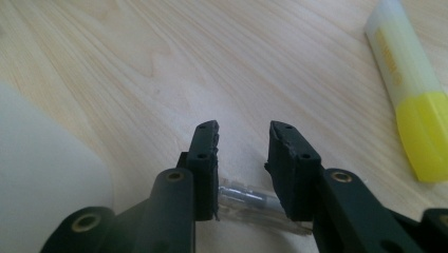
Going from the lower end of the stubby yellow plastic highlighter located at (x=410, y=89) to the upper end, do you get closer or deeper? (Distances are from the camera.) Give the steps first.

Ends: upper (x=381, y=1); lower (x=441, y=181)
Axis, lower to upper (right, down, forward): [0.13, -0.87, 0.47]
Result: deeper

